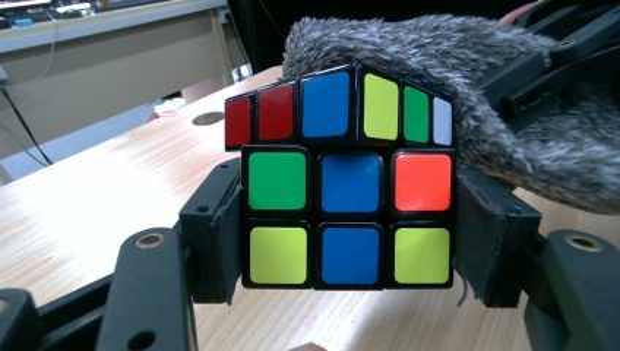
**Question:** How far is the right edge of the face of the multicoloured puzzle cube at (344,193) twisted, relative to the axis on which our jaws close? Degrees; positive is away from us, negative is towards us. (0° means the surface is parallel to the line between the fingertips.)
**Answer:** -2

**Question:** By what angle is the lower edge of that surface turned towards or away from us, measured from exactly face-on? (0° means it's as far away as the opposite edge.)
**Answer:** Away by 3°.

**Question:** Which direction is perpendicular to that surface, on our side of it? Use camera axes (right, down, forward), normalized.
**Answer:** [-0.03, 0.00, -1.00]

